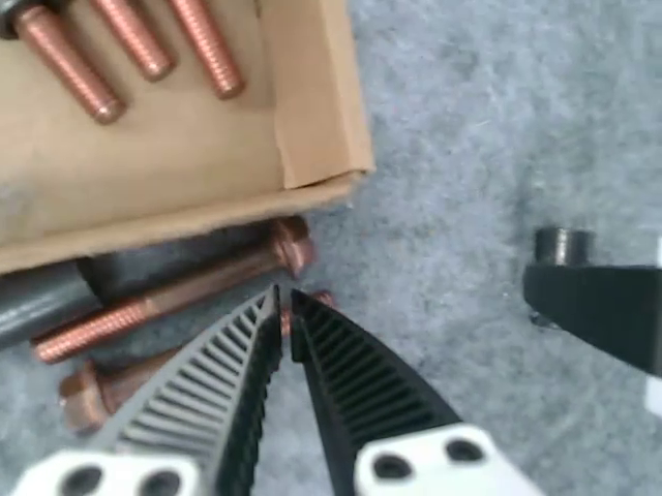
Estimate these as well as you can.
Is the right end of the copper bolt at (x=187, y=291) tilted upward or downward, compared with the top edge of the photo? up
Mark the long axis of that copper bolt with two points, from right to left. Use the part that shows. (x=311, y=237) and (x=36, y=356)
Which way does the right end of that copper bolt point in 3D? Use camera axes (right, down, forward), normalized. [0.88, -0.39, 0.27]
